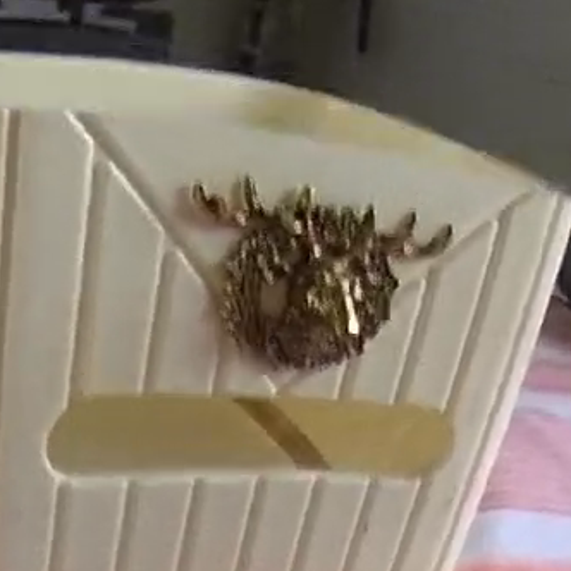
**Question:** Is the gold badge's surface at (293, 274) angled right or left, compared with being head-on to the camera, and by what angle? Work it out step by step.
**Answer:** Normal (right, down, forward): (0.46, 0.30, -0.83)
Result: 29 degrees right

